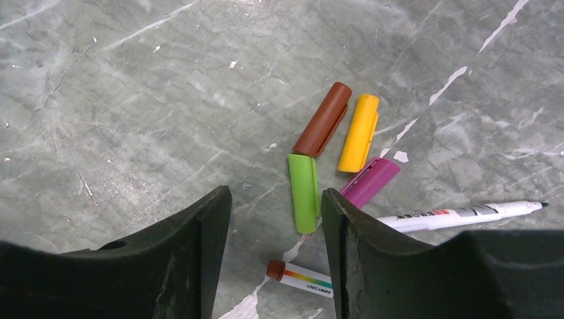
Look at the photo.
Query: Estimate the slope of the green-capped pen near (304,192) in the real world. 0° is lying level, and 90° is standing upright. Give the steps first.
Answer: Ends: lower (309,233); upper (300,153)
Axis, upper to lower (right, down, forward): (0.11, 0.98, 0.15)
Up: (0.10, 0.08, -0.99)
Result: 3 degrees
